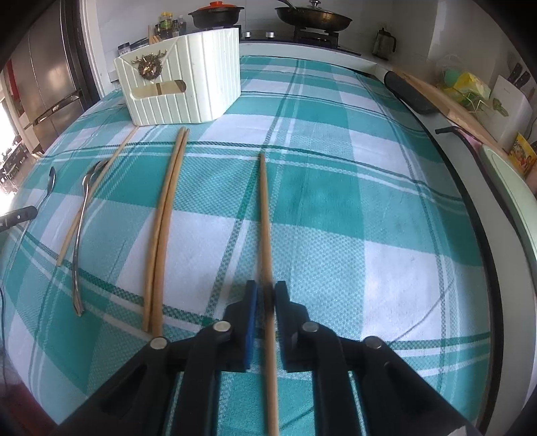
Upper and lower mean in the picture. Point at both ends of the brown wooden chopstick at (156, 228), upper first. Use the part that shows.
(184, 127) and (147, 331)
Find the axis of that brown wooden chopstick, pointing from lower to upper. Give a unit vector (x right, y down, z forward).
x=-0.13, y=-0.81, z=0.57
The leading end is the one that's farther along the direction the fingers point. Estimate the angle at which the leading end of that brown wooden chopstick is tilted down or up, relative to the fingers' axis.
44 degrees up
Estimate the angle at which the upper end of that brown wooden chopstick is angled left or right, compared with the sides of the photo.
10 degrees right
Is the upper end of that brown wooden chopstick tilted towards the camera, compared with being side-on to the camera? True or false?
false
